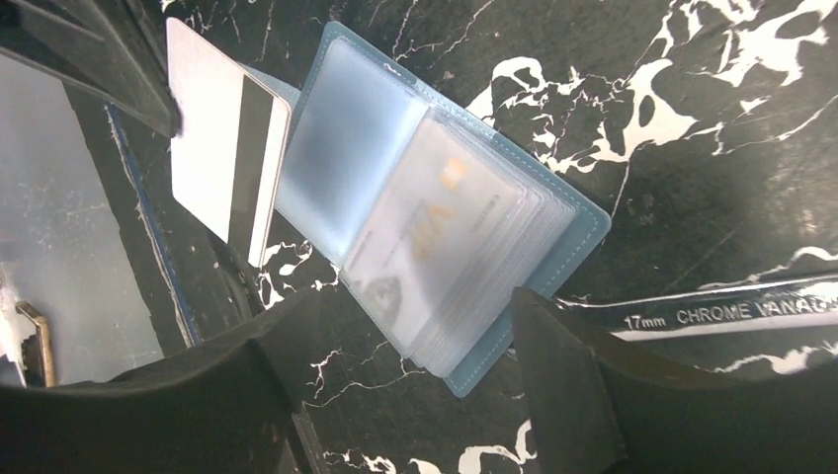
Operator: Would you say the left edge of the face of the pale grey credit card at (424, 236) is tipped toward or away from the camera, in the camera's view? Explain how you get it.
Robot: Normal (right, down, forward): (-0.63, 0.06, -0.78)
Result: Away
